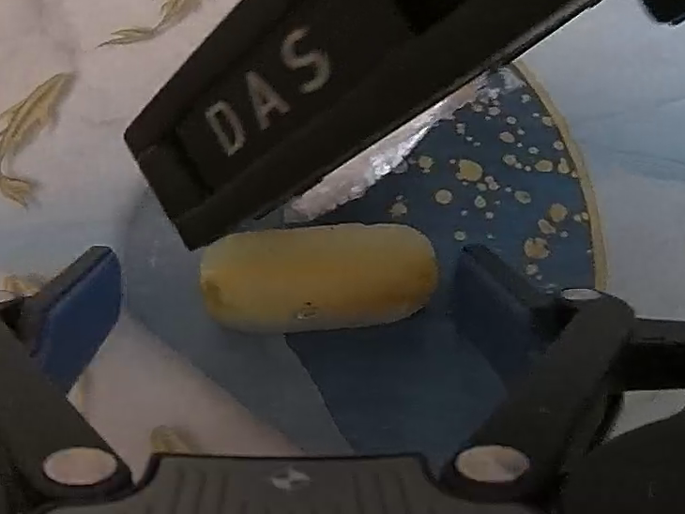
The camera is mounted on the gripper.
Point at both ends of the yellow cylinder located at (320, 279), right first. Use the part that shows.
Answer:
(440, 265) and (199, 289)
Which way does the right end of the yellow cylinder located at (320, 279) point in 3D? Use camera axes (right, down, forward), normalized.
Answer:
(0.99, -0.10, 0.04)
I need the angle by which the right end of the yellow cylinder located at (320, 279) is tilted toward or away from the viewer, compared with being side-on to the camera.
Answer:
1 degree away from the viewer.
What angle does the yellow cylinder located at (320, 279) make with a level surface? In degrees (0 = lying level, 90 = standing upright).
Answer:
1 degree.
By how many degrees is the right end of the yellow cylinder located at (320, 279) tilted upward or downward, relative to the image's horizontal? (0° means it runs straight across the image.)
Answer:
6 degrees upward.
